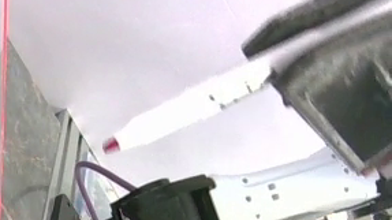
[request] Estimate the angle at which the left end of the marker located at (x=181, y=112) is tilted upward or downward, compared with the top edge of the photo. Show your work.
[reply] Ends: left (x=103, y=149); right (x=271, y=69)
Result: 25° downward
